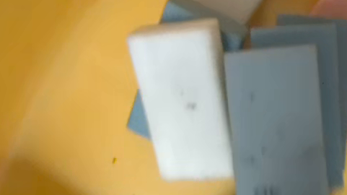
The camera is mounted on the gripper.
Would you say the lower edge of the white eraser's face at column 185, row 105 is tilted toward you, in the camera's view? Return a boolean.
false

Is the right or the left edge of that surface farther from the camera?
the left edge

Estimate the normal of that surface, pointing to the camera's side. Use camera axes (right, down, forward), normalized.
(-0.38, 0.40, -0.84)

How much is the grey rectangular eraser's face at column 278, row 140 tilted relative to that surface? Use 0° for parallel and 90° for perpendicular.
19 deg

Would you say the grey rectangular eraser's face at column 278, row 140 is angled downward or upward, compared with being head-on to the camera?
down

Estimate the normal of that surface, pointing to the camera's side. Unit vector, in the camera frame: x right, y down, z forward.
(-0.31, 0.10, -0.95)

